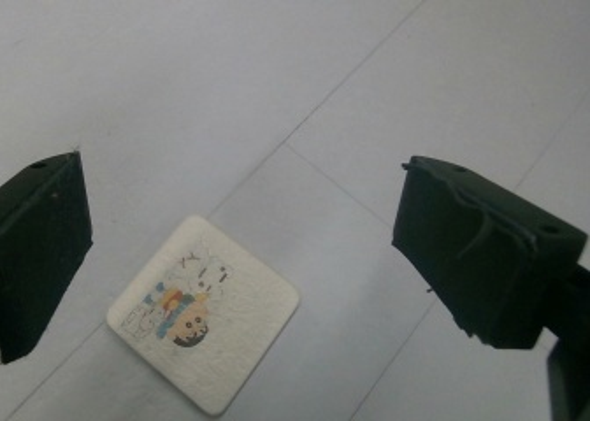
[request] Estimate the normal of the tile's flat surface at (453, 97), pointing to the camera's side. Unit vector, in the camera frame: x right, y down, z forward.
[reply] x=0.18, y=-0.33, z=-0.93
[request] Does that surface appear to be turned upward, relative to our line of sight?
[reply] yes
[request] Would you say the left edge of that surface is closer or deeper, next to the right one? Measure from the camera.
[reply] closer
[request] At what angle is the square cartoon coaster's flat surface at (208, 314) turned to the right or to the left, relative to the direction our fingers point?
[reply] left by 1°
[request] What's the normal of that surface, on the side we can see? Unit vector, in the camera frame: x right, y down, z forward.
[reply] x=0.17, y=-0.31, z=-0.94
